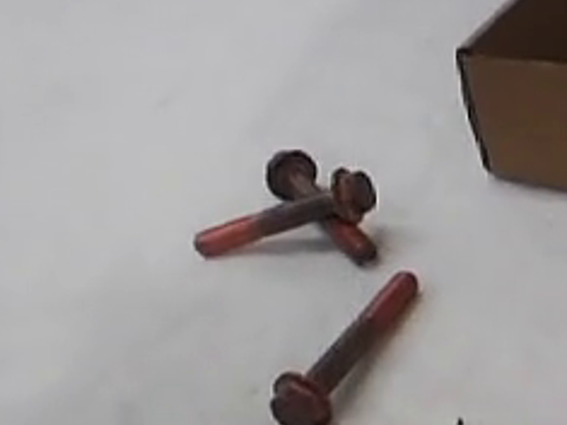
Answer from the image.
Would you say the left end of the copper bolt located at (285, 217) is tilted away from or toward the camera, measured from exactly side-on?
Away from the camera
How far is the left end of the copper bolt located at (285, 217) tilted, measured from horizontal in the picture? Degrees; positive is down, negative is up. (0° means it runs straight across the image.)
19
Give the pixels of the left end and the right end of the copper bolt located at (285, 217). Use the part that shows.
(195, 247) and (373, 187)
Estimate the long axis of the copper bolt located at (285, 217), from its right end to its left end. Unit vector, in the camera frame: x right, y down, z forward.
x=-0.82, y=0.29, z=0.49
